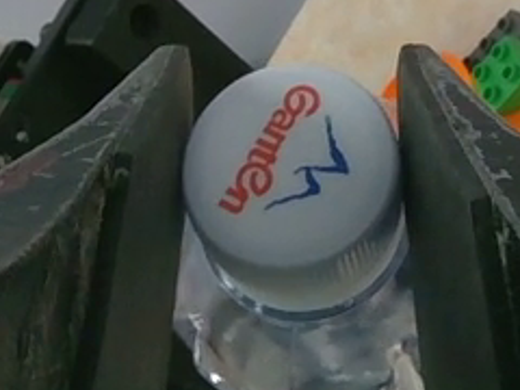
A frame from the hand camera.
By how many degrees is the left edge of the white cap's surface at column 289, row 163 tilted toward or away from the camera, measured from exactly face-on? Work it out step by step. Normal (right, down, forward): (-0.09, -0.29, -0.95)
Result: away by 4 degrees
